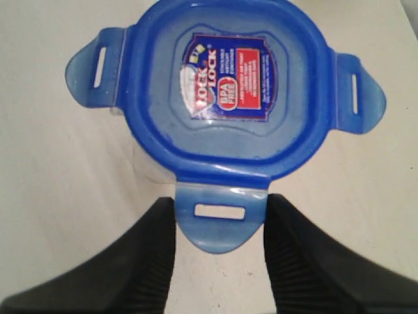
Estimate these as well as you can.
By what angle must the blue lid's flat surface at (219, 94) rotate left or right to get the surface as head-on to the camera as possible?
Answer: Turn it left by 14°.
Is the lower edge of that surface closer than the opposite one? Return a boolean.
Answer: True
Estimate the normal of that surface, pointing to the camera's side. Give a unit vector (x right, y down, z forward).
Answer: x=0.20, y=-0.11, z=-0.97
